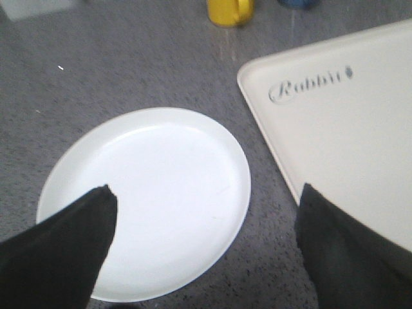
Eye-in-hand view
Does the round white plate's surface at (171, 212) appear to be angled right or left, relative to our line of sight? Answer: Left.
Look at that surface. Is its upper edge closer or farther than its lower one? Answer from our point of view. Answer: Farther.
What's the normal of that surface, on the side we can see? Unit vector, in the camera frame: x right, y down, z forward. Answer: (-0.13, -0.60, -0.78)
